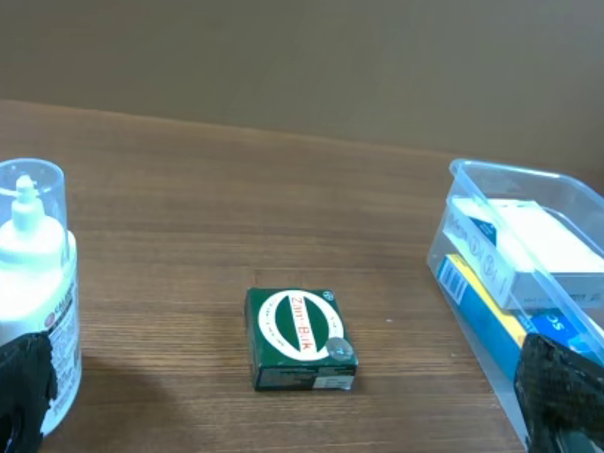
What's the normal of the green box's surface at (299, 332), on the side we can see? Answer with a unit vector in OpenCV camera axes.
x=0.19, y=-0.76, z=-0.62

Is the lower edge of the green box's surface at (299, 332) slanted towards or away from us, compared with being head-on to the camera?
Towards us.

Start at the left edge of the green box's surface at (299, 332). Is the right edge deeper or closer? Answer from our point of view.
Deeper.

